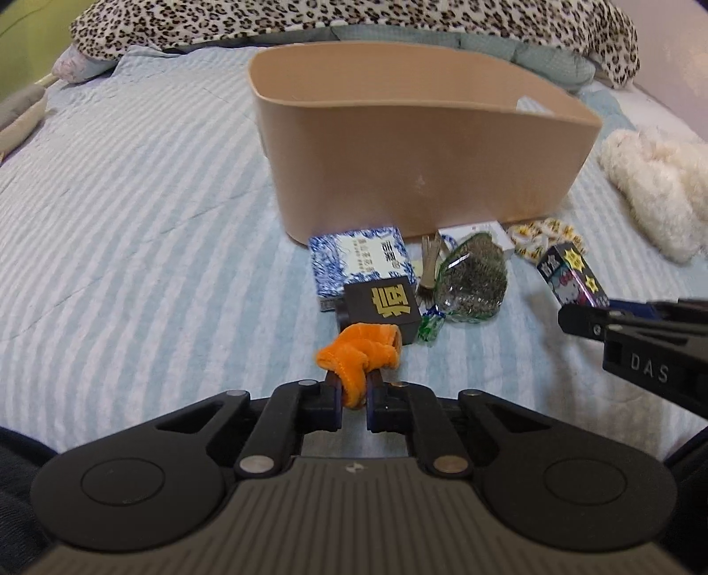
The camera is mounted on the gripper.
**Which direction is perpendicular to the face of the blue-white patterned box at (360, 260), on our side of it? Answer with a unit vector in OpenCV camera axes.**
(0.05, -0.52, -0.85)

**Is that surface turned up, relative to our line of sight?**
Yes.

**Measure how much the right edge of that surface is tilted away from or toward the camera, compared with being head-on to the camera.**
Away from the camera by 5°.

